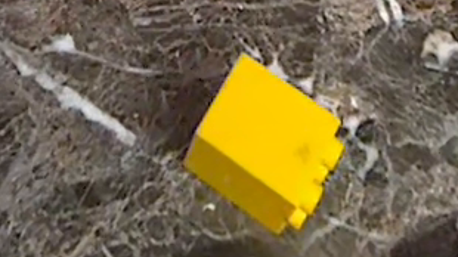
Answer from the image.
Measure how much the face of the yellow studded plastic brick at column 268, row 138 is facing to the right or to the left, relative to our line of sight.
Right by 13°
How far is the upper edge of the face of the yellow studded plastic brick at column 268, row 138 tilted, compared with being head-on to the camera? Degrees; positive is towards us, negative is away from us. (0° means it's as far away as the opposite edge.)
-19
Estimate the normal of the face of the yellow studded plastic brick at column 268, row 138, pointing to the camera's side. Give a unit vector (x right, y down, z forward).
x=0.19, y=-0.32, z=-0.93
